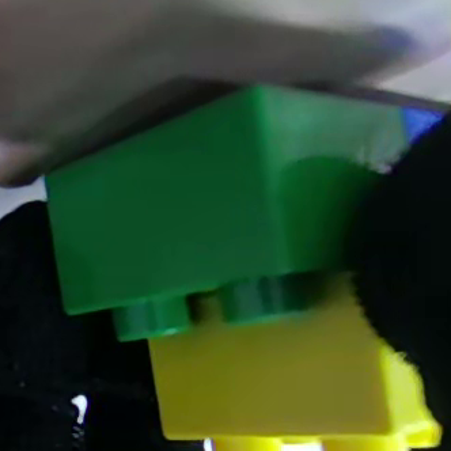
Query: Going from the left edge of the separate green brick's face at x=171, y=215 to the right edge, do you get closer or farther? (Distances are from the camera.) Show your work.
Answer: Normal (right, down, forward): [-0.47, 0.00, -0.88]
Result: Closer.
